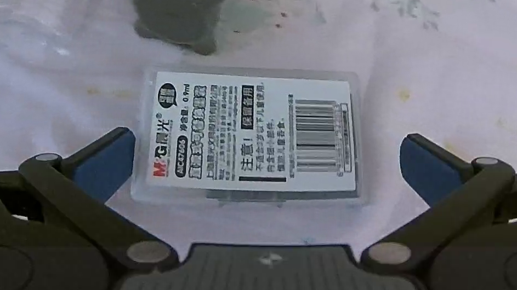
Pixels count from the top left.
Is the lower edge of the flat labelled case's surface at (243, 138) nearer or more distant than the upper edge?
Nearer.
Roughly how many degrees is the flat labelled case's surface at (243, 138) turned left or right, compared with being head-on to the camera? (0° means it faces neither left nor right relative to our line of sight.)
4 deg right.
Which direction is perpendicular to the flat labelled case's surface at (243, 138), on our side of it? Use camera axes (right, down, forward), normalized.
[0.11, -0.22, -0.97]
